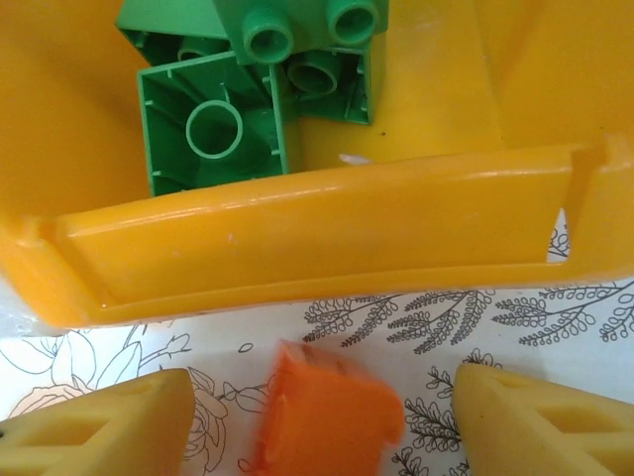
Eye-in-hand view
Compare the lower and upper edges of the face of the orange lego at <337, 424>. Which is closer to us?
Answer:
The upper edge.
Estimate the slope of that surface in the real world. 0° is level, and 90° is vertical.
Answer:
28 deg.
